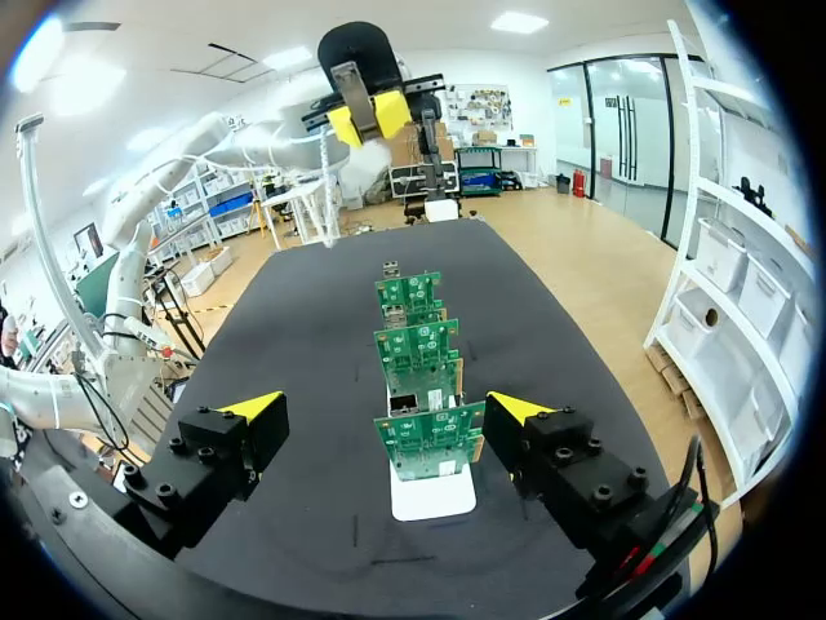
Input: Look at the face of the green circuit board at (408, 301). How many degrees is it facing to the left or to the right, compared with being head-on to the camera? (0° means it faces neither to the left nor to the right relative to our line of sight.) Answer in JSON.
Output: {"direction": "right", "degrees": 5}
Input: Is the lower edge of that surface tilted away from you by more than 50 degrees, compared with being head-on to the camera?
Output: no
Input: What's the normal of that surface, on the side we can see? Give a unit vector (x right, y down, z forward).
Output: x=0.08, y=0.57, z=-0.82
